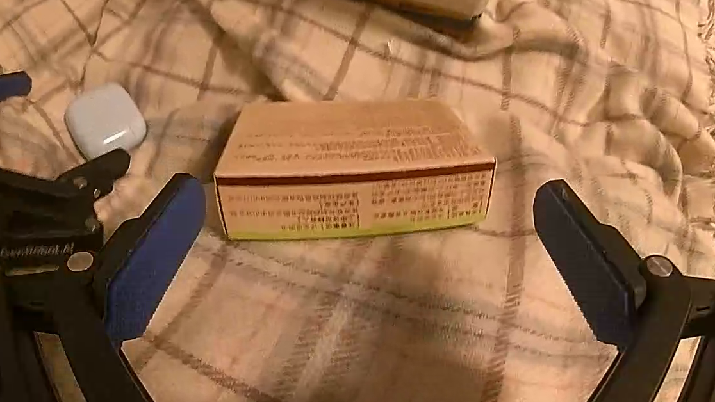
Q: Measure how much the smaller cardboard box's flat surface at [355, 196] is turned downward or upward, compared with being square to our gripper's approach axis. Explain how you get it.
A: Normal (right, down, forward): [0.13, 0.50, -0.86]
Fingers: [0.03, -0.57, 0.82]
Result: 4° up.
